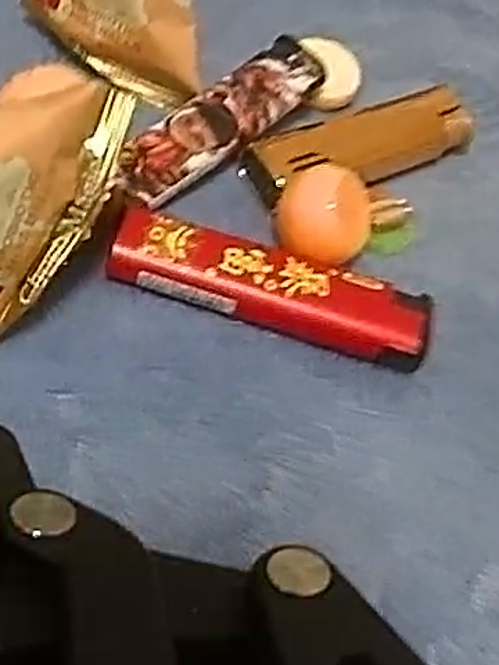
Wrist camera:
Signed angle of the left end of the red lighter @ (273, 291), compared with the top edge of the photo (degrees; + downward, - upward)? -18
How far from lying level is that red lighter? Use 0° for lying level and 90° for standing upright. 3°
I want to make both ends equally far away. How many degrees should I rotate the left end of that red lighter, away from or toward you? turn it 6° away from me
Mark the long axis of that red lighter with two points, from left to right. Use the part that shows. (114, 241) and (429, 340)
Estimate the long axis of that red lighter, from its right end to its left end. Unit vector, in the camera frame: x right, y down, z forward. x=-0.95, y=-0.31, z=-0.09
